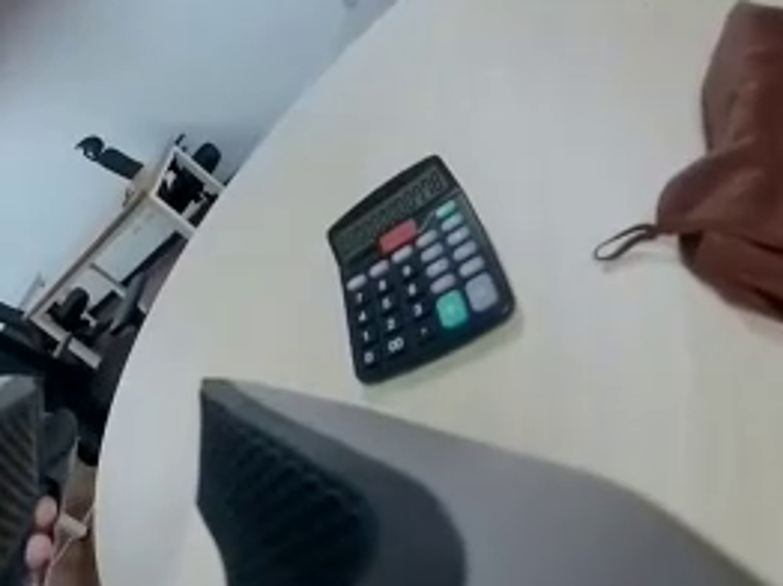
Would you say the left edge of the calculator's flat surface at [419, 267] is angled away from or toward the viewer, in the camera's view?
away
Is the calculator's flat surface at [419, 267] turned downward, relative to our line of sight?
no
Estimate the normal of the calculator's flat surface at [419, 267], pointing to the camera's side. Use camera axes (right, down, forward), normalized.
(-0.51, -0.40, -0.76)
